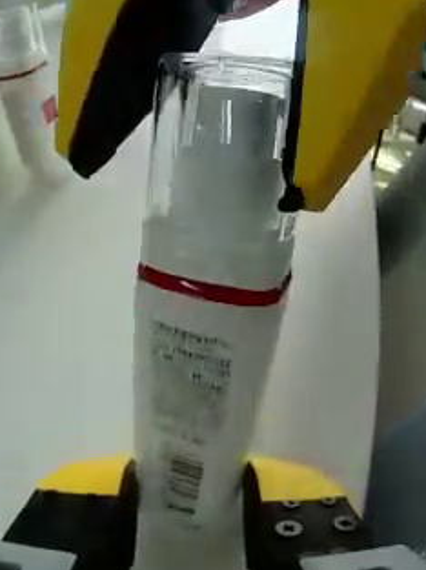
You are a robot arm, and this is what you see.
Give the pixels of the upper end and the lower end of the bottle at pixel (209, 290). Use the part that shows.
(225, 55) and (188, 525)
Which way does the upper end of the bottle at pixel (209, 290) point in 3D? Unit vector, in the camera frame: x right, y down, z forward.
x=0.08, y=-0.94, z=-0.34
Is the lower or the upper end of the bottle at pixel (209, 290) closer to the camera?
Upper.
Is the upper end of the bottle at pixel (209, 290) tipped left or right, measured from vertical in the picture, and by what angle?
5° right.
